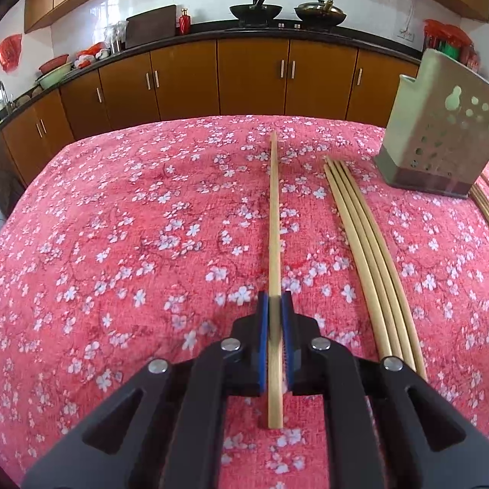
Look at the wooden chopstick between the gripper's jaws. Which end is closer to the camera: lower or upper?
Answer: The lower end
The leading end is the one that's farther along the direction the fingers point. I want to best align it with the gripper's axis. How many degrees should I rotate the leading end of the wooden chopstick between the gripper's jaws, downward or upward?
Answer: Turn it downward by 37 deg
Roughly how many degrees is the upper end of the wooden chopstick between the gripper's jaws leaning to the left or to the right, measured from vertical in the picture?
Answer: 0 deg
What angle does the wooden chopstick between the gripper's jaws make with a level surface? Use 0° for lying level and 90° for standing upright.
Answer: 0 deg
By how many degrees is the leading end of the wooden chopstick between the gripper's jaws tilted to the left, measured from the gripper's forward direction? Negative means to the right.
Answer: 0
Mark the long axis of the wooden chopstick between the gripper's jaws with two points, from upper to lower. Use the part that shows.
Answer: x=274, y=131 and x=275, y=428
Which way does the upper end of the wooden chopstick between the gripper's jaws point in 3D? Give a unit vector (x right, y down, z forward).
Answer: (0.07, -0.79, 0.60)
